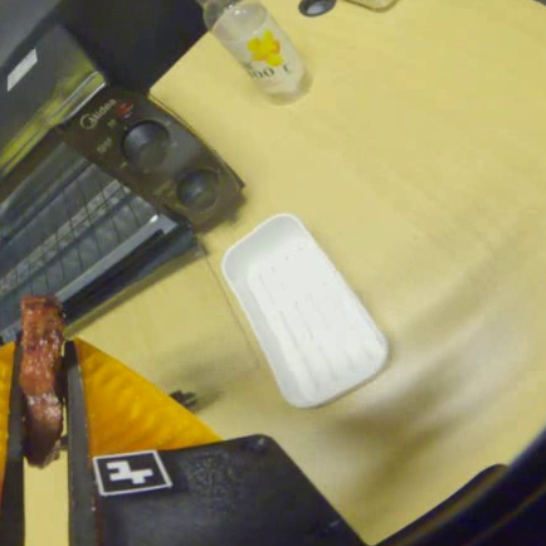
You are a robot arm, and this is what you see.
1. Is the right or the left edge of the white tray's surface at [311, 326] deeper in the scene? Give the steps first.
Normal (right, down, forward): [-0.33, -0.28, -0.90]
Result: The left edge.
